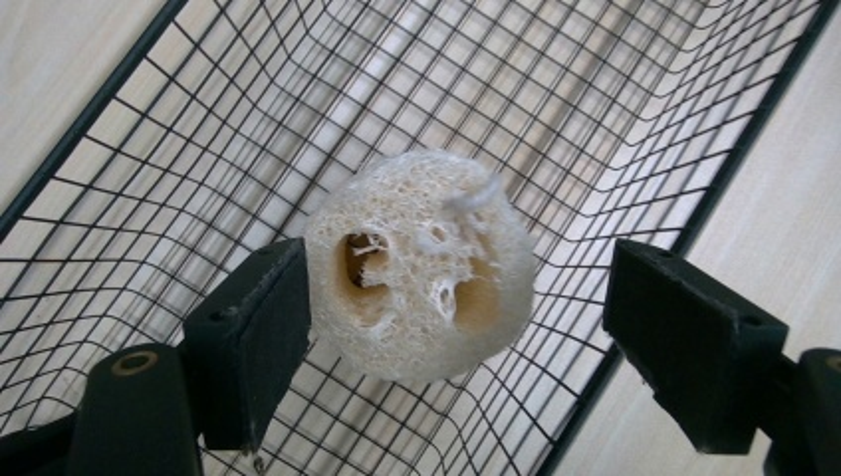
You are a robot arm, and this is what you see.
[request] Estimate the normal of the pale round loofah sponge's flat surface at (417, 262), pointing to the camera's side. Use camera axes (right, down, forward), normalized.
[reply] [-0.04, 0.22, -0.97]
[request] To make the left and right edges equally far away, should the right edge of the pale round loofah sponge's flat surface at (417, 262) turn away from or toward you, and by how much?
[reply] turn it 3° away from me
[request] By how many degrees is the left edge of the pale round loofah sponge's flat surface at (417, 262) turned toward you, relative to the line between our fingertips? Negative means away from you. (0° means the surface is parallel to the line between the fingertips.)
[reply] -2
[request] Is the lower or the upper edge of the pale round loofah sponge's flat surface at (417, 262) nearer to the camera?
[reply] the upper edge
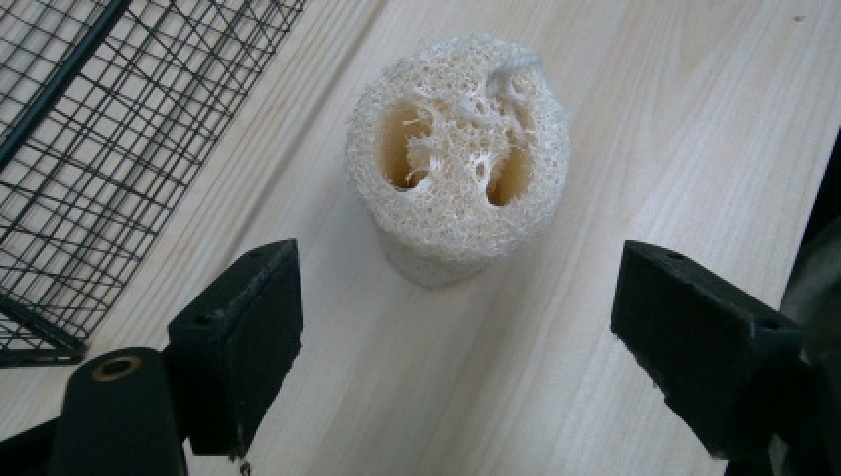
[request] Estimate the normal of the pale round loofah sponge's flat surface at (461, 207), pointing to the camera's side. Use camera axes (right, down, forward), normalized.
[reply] [-0.14, -0.04, -0.99]
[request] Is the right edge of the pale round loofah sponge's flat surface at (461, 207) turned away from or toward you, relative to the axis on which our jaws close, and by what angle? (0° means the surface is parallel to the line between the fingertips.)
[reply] 8° toward me
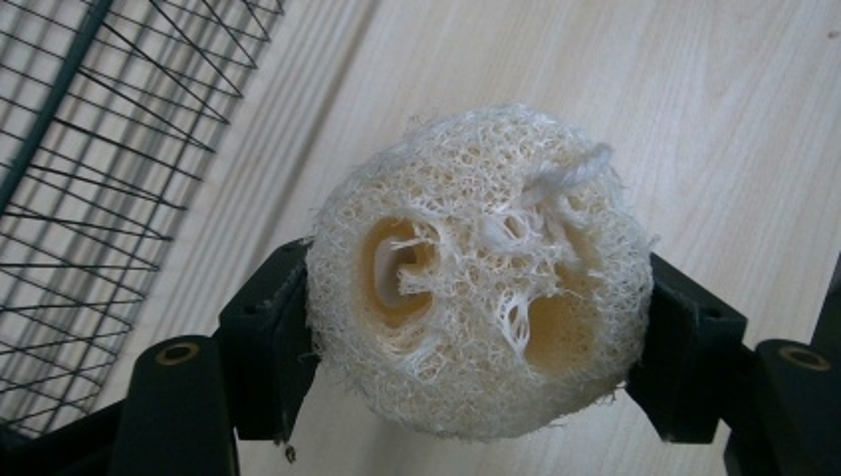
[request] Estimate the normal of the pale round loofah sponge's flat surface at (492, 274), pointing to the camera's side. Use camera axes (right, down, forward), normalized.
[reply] [-0.01, -0.01, -1.00]
